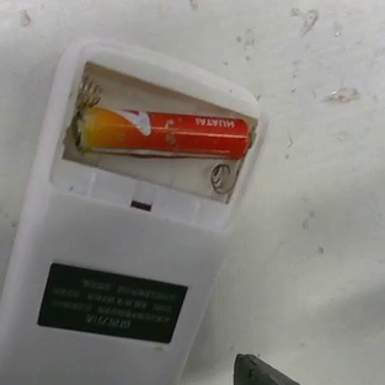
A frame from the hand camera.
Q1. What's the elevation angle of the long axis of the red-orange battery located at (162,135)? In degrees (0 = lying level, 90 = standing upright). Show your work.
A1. Ends: right (252,142); left (74,128)
Axis, left to right (right, down, forward): x=0.94, y=0.06, z=0.35
Up: x=0.37, y=0.20, z=-0.91
Result: 2 degrees

